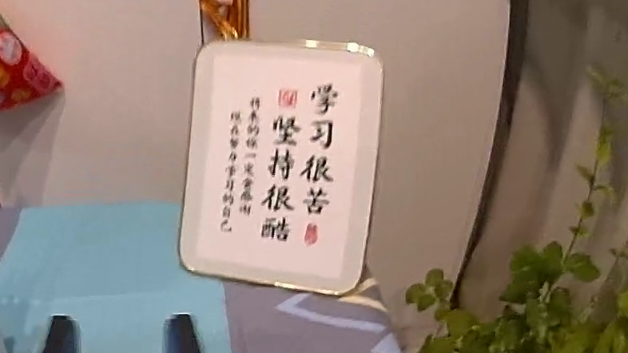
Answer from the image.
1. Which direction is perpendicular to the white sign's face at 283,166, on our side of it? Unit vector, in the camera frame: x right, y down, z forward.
(-0.05, 0.02, -1.00)
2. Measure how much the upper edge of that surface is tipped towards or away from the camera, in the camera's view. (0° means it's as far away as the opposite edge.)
0 deg
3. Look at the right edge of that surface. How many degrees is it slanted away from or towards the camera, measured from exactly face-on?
towards by 6 deg
